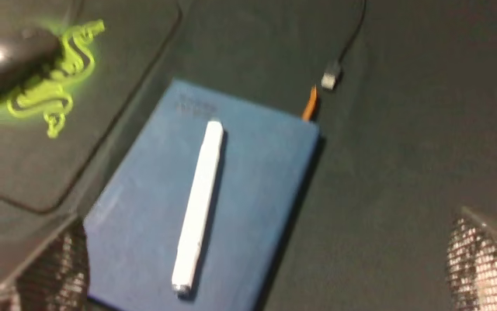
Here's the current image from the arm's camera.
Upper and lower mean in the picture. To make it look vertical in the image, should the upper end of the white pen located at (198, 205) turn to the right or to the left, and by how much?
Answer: turn it left by 12 degrees
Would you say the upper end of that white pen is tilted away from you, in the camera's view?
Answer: yes
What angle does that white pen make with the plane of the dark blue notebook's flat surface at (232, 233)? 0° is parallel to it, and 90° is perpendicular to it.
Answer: 2 degrees
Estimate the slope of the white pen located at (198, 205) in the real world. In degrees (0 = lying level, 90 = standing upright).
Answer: 2 degrees
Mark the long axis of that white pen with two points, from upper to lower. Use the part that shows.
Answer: (216, 120) and (179, 296)
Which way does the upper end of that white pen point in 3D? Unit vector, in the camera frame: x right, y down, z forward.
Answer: (0.13, -0.84, 0.52)
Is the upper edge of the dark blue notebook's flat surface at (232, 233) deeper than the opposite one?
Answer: yes
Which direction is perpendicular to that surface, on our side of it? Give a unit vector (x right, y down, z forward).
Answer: (-0.08, -0.50, -0.86)
